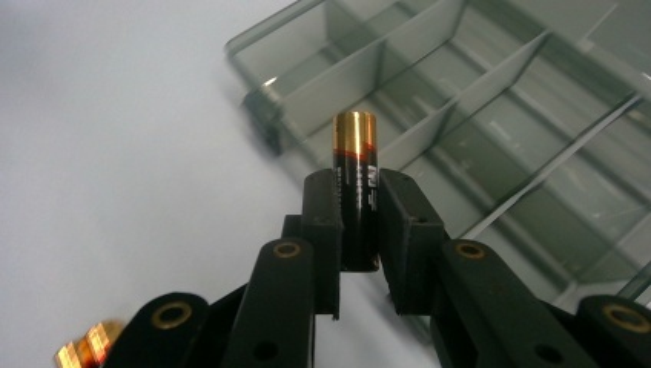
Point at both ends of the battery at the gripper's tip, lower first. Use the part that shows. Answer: (360, 270) and (354, 111)
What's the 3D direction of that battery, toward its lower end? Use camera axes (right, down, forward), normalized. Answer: [0.02, 0.99, -0.14]
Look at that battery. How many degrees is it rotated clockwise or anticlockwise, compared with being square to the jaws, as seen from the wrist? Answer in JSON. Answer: {"direction": "anticlockwise", "degrees": 2}
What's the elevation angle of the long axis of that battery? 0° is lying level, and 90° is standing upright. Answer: 13 degrees
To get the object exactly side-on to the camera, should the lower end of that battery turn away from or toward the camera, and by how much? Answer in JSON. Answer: {"turn": "away", "degrees": 7}
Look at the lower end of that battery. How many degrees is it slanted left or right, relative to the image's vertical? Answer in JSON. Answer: {"direction": "right", "degrees": 2}
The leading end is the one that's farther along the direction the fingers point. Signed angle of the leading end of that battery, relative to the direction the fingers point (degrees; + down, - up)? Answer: -64
